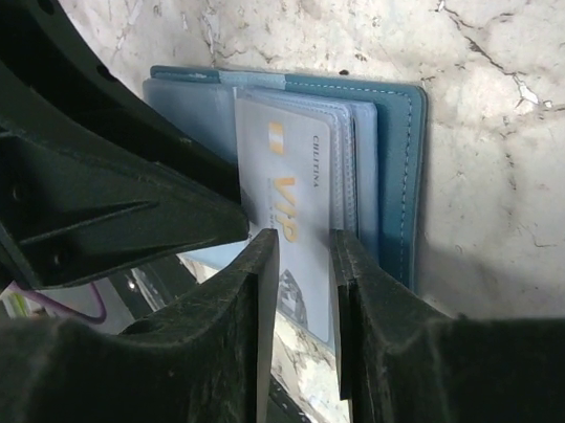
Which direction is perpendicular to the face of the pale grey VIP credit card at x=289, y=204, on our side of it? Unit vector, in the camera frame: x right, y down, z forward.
(-0.79, 0.28, -0.54)
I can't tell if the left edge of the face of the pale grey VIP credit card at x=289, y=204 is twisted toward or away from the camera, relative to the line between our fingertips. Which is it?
Away
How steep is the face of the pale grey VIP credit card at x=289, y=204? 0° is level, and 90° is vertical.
2°
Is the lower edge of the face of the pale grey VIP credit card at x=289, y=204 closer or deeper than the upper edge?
Deeper
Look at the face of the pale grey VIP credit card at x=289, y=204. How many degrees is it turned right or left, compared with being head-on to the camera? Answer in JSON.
{"direction": "left", "degrees": 55}
